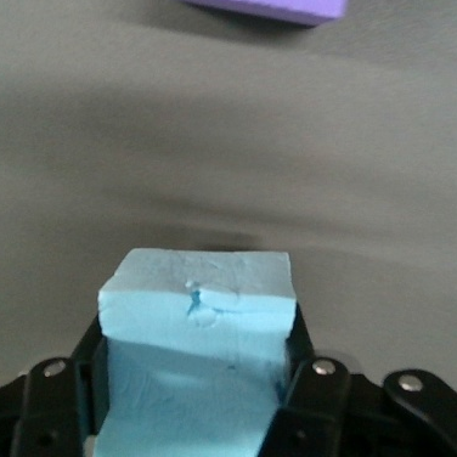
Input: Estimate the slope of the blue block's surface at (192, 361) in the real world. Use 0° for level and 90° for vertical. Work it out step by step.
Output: Normal (right, down, forward): [0.02, 0.33, -0.94]
Up: [-0.06, 0.35, -0.93]
Result: 4°.
